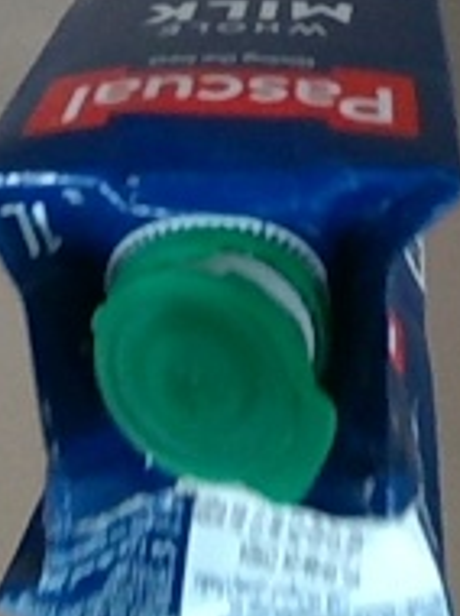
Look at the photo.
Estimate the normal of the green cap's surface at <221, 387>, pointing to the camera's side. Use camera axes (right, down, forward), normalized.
(-0.22, 0.45, -0.86)
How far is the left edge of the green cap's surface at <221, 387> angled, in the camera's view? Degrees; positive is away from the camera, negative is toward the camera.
15
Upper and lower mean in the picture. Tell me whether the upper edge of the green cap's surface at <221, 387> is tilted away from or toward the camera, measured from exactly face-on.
Toward the camera.
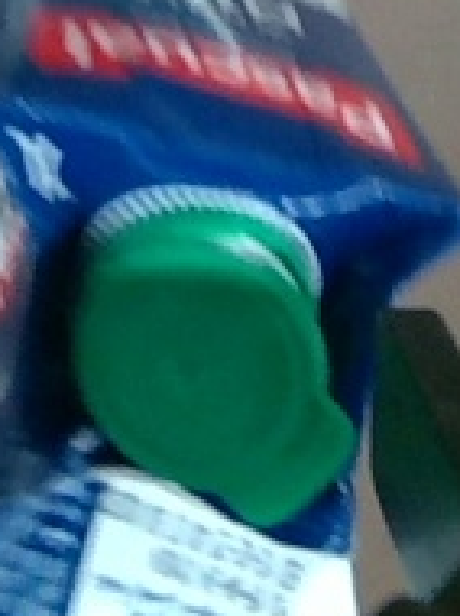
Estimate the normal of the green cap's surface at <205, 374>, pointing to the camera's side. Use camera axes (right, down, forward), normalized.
(0.08, 0.41, -0.91)
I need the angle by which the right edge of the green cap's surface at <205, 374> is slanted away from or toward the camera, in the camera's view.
Away from the camera by 4°.
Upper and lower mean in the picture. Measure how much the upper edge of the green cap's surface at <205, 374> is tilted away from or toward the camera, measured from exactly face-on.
Toward the camera by 27°.
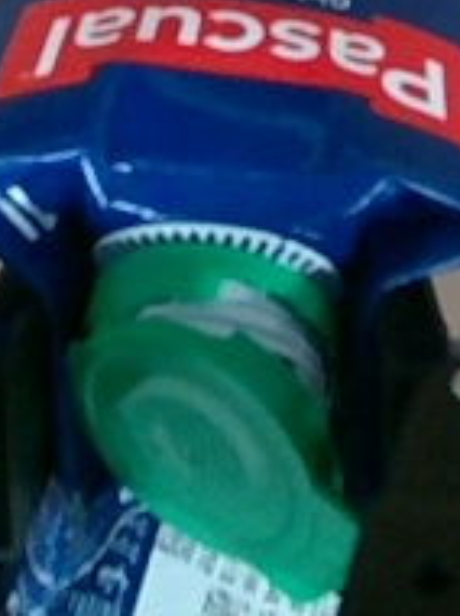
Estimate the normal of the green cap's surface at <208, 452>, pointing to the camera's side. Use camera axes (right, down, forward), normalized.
(-0.35, 0.58, -0.74)
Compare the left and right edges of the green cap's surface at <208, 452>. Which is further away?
The left edge.
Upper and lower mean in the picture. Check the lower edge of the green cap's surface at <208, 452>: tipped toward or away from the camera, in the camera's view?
Away from the camera.
